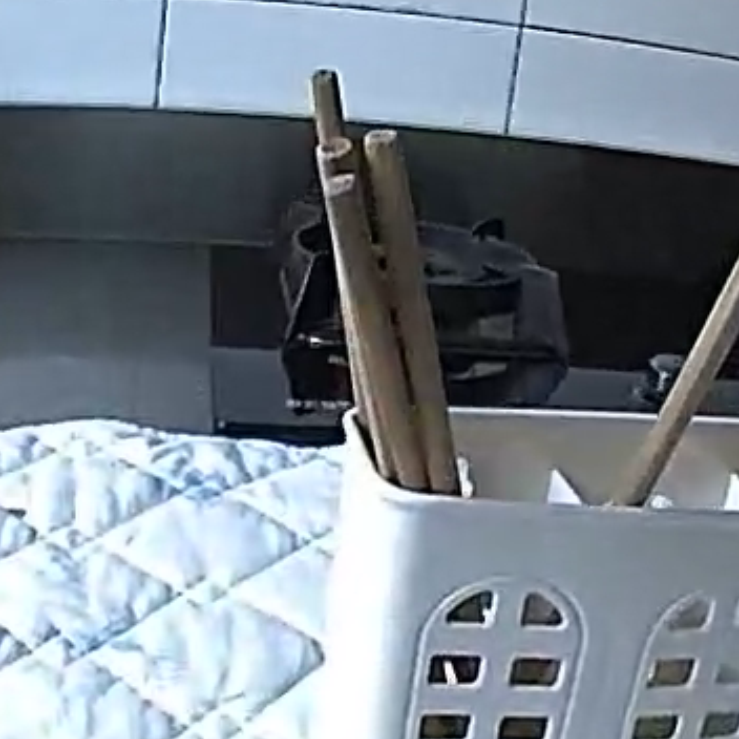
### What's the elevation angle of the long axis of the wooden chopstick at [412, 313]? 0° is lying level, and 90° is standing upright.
64 deg

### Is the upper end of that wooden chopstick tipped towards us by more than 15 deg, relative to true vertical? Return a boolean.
true

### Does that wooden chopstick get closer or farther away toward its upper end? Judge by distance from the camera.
closer

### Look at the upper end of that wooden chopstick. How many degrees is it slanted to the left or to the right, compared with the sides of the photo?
10 deg to the left

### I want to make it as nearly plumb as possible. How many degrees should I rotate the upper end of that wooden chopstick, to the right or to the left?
turn it 14 deg to the right

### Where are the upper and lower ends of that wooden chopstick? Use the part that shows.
[379, 129] and [445, 496]

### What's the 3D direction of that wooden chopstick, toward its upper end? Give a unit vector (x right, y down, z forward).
x=-0.16, y=-0.75, z=-0.64

